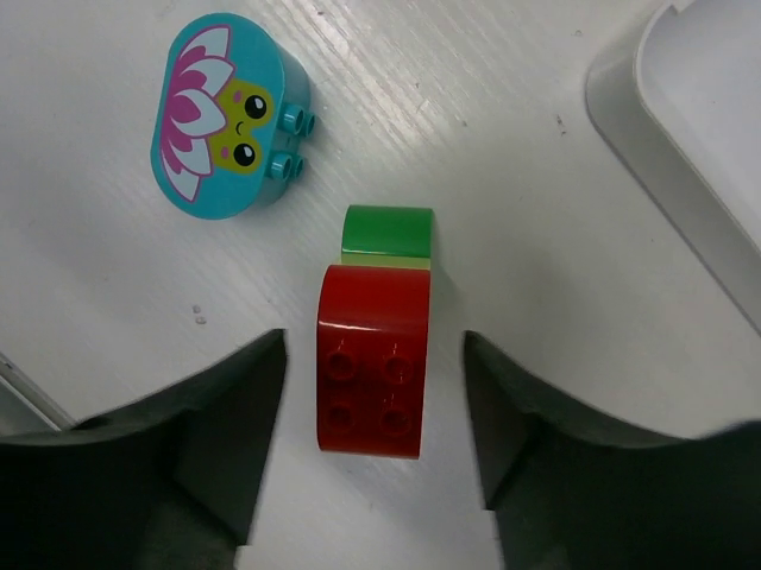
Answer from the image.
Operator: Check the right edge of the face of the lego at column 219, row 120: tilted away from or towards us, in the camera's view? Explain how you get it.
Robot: Normal (right, down, forward): x=-0.09, y=0.24, z=-0.97
Result: towards
